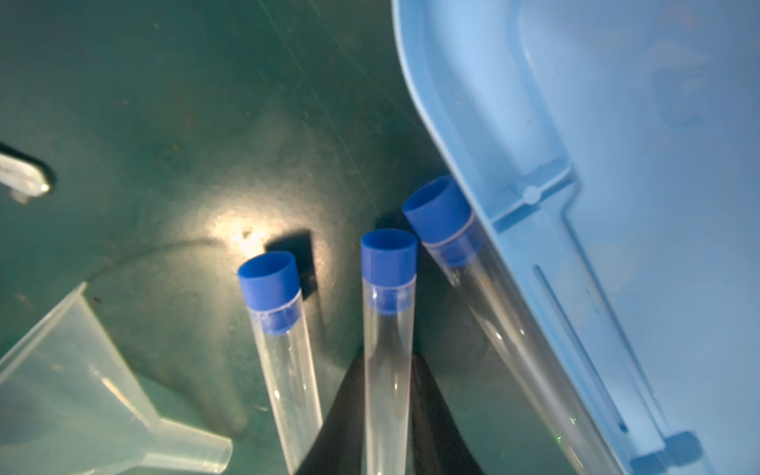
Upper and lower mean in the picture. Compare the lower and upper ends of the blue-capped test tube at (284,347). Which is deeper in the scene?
the lower end
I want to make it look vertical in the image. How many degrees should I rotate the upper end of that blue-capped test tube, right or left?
turn it 12 deg right
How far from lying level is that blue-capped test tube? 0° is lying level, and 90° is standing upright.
6 deg
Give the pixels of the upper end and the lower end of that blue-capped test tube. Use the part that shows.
(264,253) and (308,464)
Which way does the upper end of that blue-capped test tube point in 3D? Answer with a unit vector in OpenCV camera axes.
[-0.02, -0.89, -0.46]
